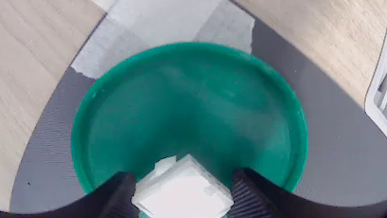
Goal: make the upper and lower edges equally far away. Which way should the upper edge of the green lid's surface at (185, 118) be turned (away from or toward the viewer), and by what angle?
Turn it away from the viewer by 9°.

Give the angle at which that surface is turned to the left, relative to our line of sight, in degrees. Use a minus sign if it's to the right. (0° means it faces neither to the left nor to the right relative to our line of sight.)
-2

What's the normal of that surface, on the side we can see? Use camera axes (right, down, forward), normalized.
[0.06, 0.13, -0.99]

